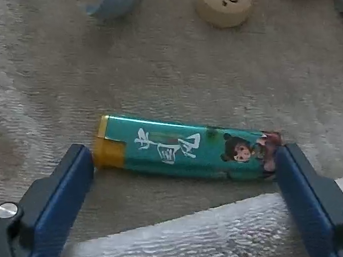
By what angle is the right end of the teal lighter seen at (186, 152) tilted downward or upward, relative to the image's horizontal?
6 degrees down
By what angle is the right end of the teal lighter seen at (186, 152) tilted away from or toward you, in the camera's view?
5 degrees away
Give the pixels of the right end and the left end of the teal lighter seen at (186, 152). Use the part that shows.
(279, 159) and (94, 139)
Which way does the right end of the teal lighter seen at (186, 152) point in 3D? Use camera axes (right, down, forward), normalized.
[0.99, 0.12, 0.03]
